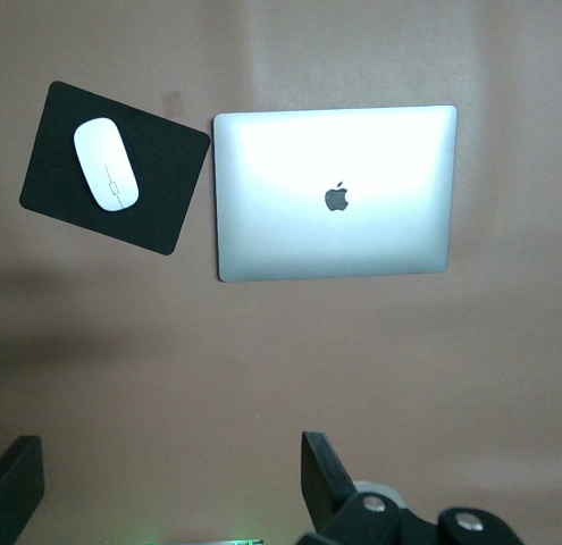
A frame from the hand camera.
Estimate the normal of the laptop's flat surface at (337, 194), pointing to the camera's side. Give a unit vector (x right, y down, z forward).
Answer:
x=0.19, y=0.19, z=-0.96
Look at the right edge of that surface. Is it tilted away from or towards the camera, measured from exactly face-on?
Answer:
Away from the camera.
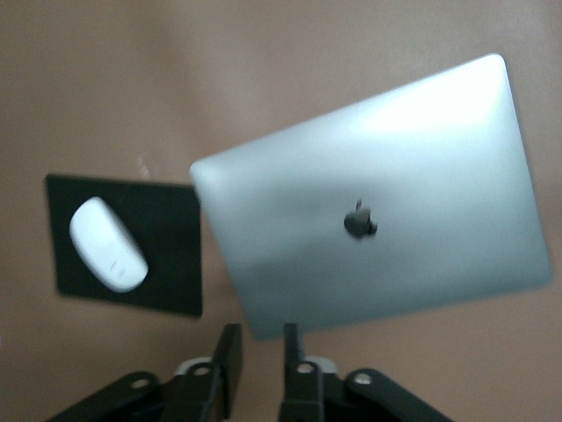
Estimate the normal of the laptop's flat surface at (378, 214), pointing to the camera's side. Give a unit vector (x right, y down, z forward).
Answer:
x=-0.22, y=0.21, z=-0.95
